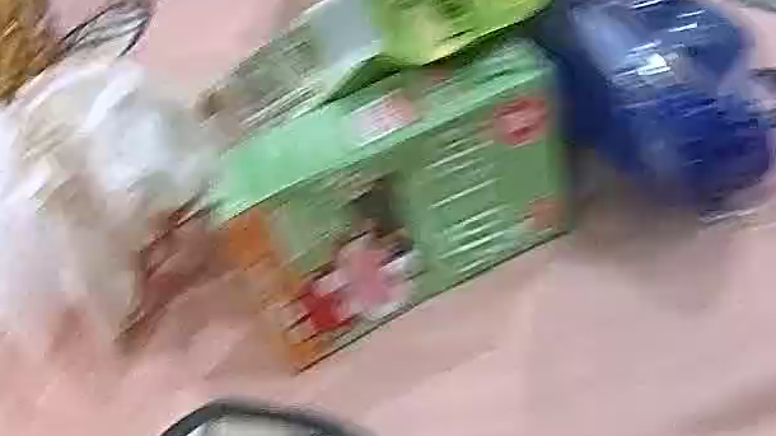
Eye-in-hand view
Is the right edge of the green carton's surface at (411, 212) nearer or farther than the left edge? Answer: farther
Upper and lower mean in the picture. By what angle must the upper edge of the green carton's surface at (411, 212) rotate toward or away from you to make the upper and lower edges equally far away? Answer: turn it away from me by 29°
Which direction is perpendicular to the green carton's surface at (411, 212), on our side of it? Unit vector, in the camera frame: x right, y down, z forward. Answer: x=0.23, y=0.47, z=-0.85
